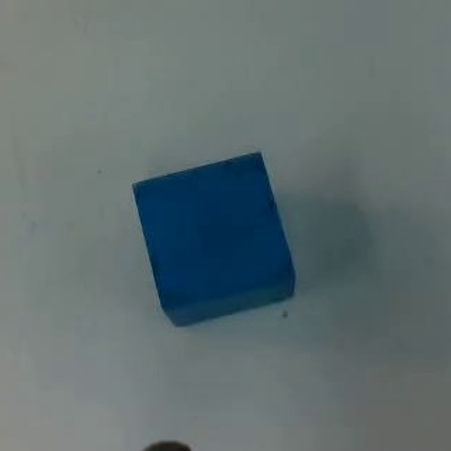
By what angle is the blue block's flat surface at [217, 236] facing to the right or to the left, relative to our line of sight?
to the left by 4 deg

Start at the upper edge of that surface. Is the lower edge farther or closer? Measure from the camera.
closer

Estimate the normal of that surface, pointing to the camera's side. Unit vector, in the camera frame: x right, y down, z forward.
(-0.06, -0.26, -0.96)

